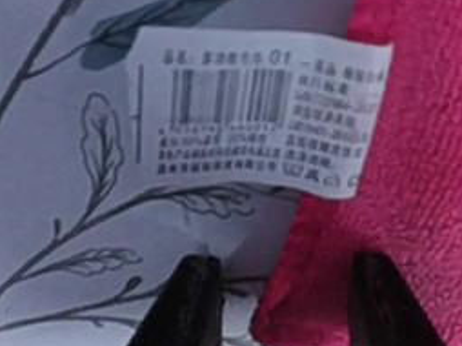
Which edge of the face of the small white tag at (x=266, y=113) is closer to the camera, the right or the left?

Right

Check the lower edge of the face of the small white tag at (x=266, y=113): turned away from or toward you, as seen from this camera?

Away

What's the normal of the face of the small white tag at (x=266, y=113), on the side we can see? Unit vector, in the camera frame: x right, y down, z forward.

[-0.26, 0.53, -0.81]

